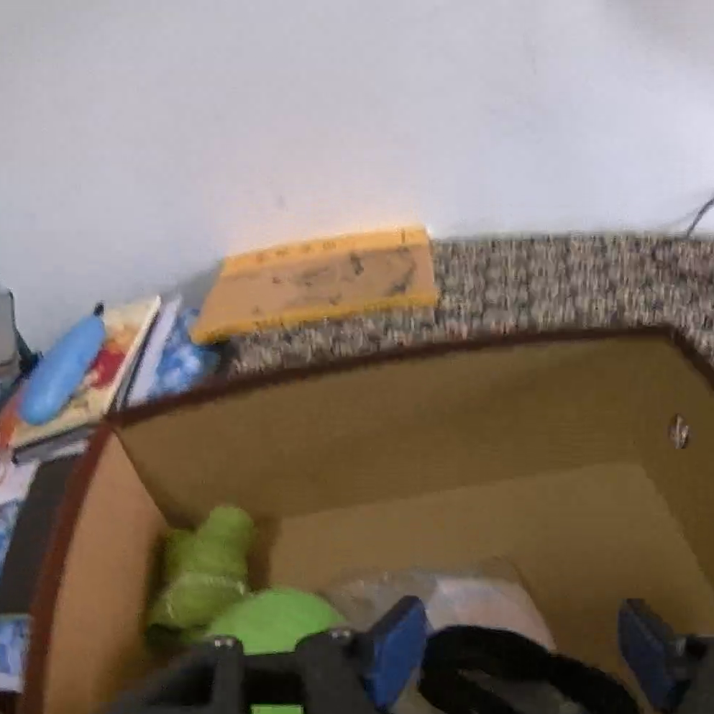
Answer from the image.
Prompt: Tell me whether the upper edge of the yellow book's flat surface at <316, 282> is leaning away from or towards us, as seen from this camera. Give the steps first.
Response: Normal (right, down, forward): (-0.16, -0.79, -0.60)
Result: away from us

